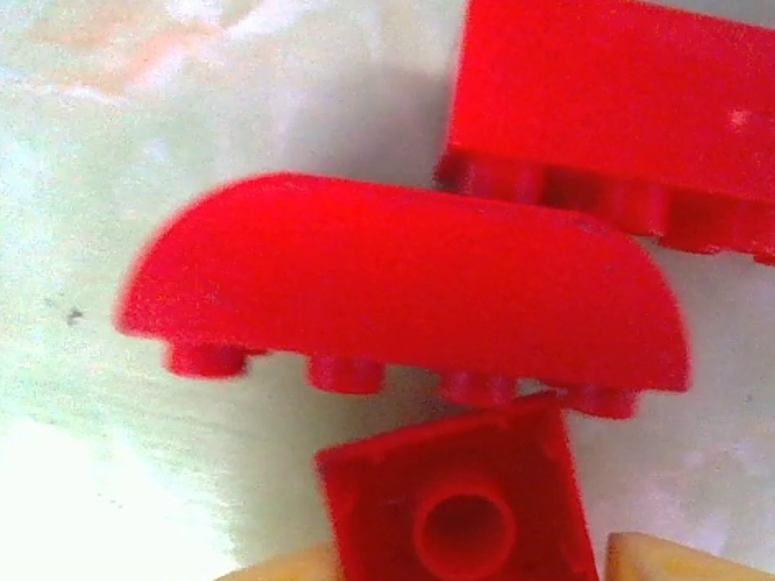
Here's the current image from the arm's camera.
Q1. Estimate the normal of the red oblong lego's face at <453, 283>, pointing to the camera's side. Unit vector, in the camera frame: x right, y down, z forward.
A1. x=-0.04, y=0.02, z=-1.00

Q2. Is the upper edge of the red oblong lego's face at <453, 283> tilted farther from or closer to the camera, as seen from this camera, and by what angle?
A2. 1 deg closer

